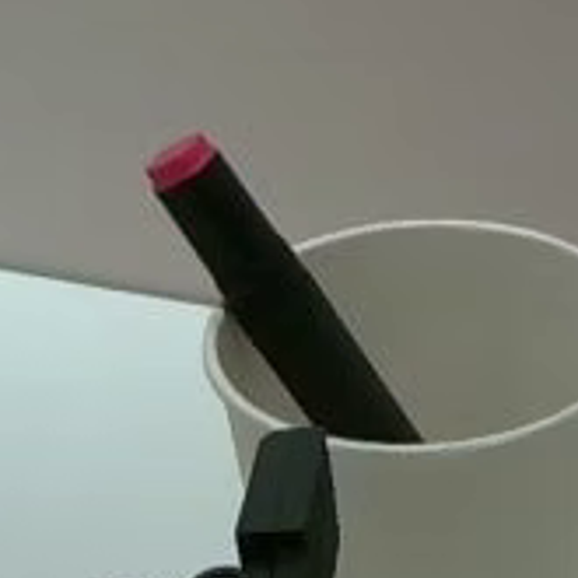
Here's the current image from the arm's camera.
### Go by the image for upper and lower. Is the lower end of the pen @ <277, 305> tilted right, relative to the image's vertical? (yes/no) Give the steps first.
Ends: lower <388, 462>; upper <167, 148>
Result: Yes

